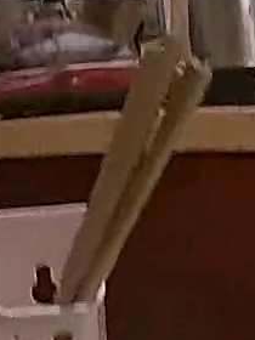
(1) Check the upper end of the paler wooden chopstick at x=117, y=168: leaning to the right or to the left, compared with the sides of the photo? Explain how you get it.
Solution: Ends: upper x=169, y=37; lower x=63, y=299
Result: right
